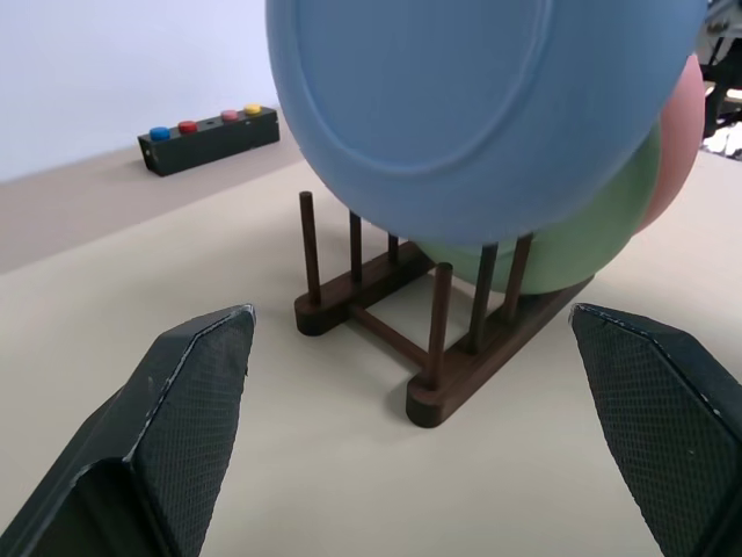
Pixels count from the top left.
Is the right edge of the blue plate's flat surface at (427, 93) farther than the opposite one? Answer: no
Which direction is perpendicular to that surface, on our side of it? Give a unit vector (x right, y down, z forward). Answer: [-0.68, 0.28, -0.68]
